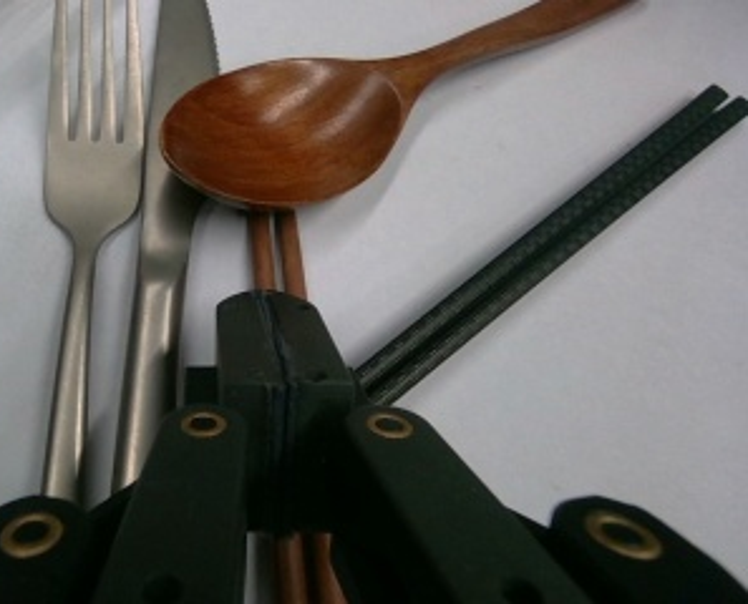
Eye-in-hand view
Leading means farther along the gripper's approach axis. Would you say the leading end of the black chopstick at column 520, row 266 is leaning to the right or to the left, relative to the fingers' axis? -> to the right
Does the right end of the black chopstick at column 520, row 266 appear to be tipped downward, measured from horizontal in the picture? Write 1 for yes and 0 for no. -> 0
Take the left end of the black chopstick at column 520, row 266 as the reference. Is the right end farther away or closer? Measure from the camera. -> farther away
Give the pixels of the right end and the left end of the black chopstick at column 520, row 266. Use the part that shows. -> column 737, row 95 and column 363, row 392
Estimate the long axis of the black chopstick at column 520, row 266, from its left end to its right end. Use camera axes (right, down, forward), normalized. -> x=0.69, y=-0.52, z=0.50
